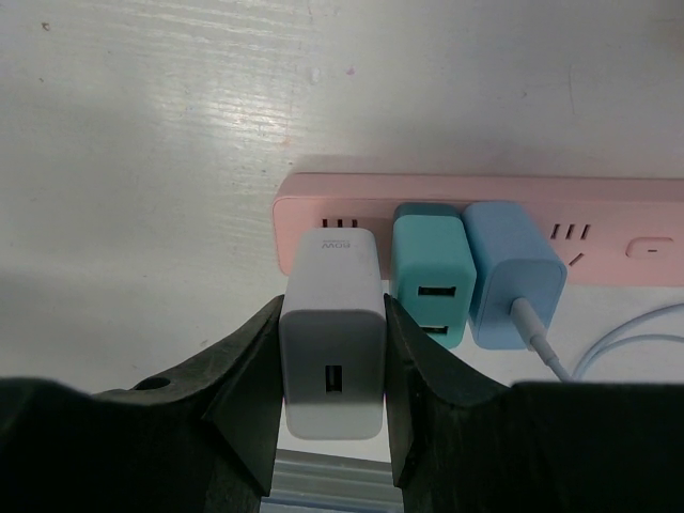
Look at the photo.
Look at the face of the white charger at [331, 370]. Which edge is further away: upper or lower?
lower
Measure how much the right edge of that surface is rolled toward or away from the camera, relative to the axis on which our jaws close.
5° away
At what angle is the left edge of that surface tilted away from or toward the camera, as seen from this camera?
2° toward
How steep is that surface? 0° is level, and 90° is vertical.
11°
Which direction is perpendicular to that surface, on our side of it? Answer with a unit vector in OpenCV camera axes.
(0.05, 0.42, -0.91)
